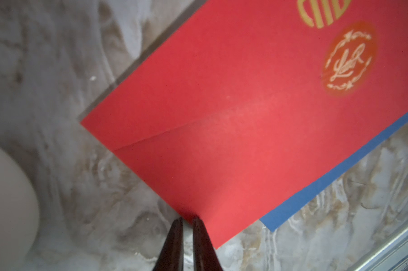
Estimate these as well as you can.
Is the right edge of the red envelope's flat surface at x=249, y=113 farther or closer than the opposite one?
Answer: farther
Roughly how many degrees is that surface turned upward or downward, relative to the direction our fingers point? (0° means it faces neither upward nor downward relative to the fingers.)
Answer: 7° up
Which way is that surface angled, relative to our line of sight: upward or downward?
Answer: down
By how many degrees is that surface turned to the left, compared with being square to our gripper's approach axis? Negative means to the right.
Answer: -10
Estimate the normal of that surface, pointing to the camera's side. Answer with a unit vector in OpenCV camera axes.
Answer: [0.26, 0.30, -0.92]
